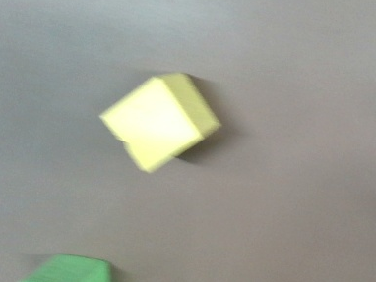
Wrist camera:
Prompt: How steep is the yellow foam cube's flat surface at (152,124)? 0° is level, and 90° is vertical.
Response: 1°.

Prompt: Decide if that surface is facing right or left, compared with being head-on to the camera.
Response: Left.

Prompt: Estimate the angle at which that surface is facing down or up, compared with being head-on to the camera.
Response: Down by 12°.

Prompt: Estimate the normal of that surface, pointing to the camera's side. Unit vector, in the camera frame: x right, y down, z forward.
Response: (-0.33, 0.22, -0.92)

